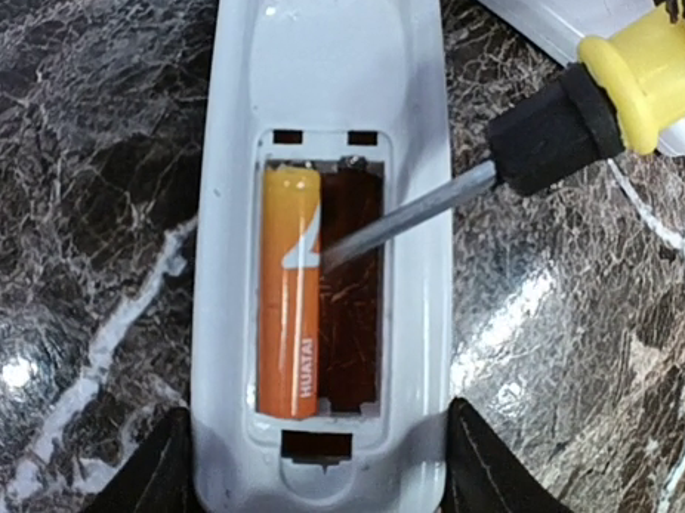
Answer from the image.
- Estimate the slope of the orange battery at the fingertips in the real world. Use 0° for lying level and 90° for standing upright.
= 3 deg
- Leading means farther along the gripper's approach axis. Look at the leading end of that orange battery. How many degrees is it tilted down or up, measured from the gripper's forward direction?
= Up by 56 deg
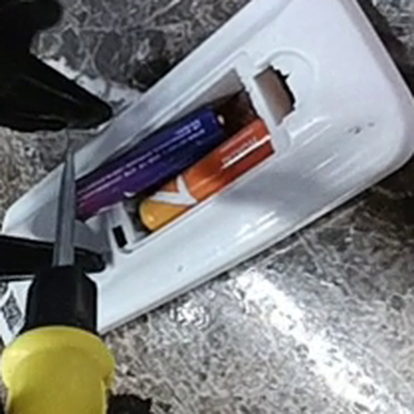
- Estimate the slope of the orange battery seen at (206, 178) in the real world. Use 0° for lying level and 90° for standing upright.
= 3 deg
